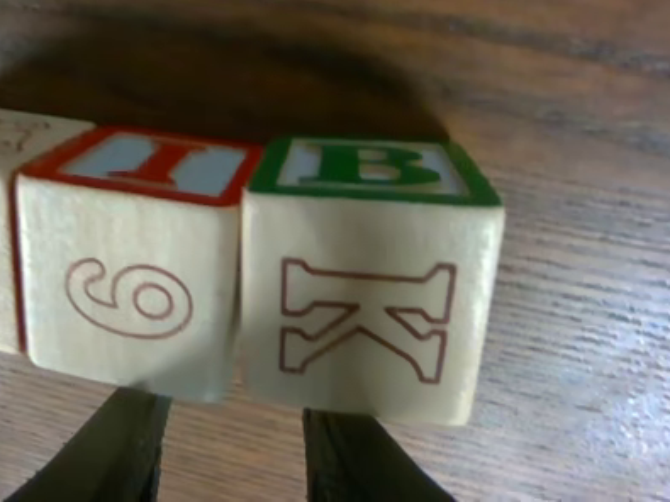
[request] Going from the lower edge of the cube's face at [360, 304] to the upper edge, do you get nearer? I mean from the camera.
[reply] Yes.
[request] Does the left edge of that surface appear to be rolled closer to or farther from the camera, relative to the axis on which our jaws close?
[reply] Farther from the camera.
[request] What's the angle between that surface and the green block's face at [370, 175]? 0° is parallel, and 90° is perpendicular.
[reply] 88°.
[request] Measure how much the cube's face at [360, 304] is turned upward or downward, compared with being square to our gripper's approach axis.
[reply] Upward by 7°.
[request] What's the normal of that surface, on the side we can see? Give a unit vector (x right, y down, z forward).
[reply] [0.00, 0.39, -0.92]
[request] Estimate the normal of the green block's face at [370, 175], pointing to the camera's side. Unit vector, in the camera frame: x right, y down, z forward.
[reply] [0.07, -0.90, -0.43]
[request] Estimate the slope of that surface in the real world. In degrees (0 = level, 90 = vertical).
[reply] 90°.
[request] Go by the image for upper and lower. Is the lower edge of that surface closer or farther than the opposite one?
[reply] Closer.
